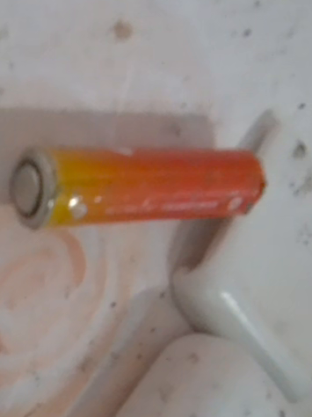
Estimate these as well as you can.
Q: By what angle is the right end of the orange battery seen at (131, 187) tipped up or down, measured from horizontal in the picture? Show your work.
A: Ends: right (264, 186); left (10, 187)
Result: 0 degrees
